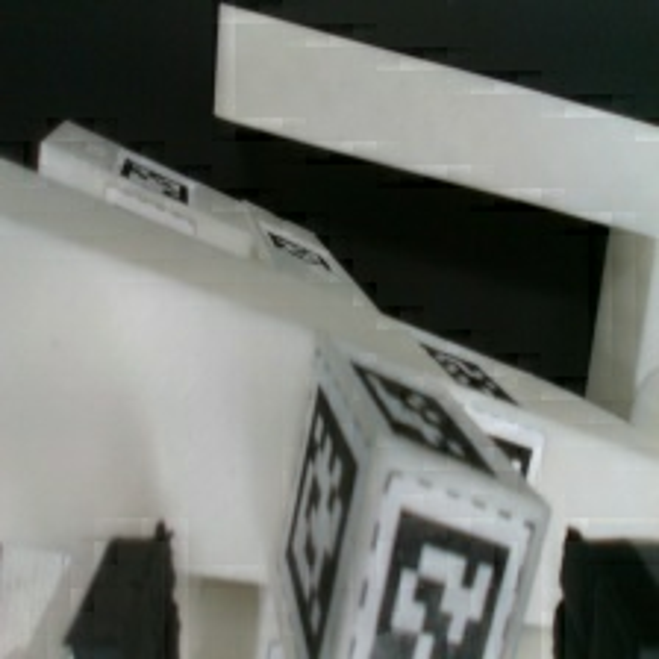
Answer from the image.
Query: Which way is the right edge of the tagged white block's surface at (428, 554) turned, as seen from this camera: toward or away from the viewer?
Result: away from the viewer
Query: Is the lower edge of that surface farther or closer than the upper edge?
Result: farther
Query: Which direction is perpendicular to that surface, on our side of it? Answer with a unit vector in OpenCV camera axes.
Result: x=0.22, y=0.28, z=-0.93
